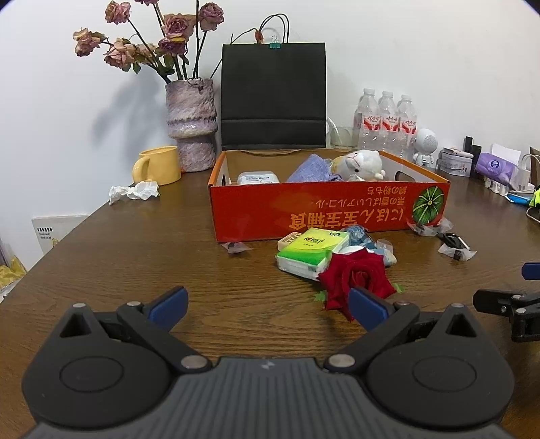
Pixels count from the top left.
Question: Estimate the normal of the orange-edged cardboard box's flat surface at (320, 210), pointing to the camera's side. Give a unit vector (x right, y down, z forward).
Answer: (0.11, 0.47, -0.88)

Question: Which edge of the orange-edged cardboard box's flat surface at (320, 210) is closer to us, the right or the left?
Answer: the left edge

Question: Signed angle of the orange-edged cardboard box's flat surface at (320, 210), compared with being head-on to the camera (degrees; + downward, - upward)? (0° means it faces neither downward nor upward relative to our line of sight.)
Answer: 27

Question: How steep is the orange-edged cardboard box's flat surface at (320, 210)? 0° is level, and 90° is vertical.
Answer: 87 degrees

